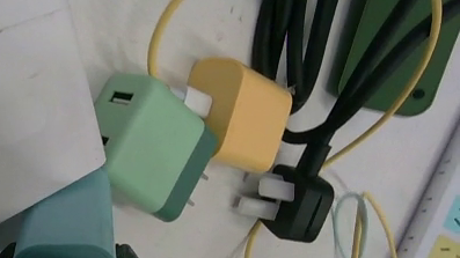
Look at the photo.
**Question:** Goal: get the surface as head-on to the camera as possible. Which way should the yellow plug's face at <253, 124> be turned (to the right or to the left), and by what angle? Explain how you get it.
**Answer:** Normal (right, down, forward): (0.78, 0.15, -0.61)
Result: Turn it 55 degrees to the left

